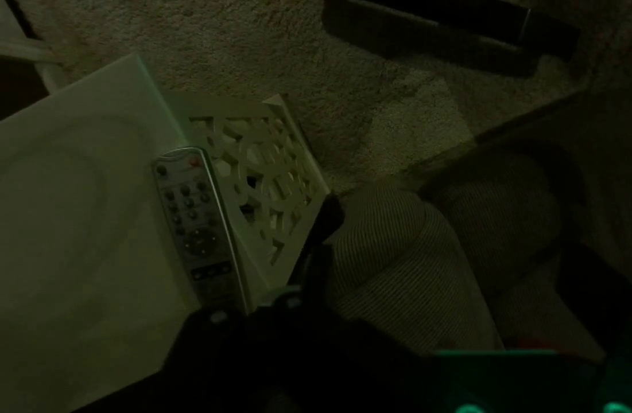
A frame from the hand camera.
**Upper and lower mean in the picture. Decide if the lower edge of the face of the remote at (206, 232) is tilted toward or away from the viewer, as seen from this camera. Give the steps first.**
Normal (right, down, forward): [-0.10, 0.11, -0.99]
Result: away

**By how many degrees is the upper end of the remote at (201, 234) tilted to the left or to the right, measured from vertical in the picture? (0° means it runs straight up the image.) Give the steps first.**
Ends: upper (173, 149); lower (228, 317)
Result: left by 18 degrees

